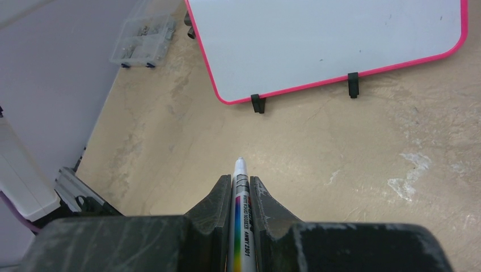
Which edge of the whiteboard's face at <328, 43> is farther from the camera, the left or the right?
left
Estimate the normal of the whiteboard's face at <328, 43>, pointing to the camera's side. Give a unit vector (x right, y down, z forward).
x=-0.48, y=0.26, z=-0.84
